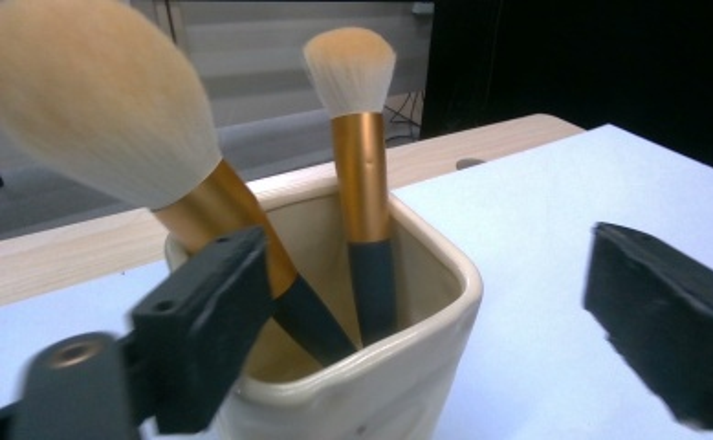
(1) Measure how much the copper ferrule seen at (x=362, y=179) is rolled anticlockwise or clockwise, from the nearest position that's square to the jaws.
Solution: Anticlockwise by 5 degrees.
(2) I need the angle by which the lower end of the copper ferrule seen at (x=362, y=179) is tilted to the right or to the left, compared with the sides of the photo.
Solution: To the right by 5 degrees.
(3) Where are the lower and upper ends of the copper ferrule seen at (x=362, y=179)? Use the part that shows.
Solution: (x=368, y=241) and (x=356, y=114)
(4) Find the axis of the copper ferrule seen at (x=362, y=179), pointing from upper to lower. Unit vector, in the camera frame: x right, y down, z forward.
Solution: [0.10, 0.98, 0.16]
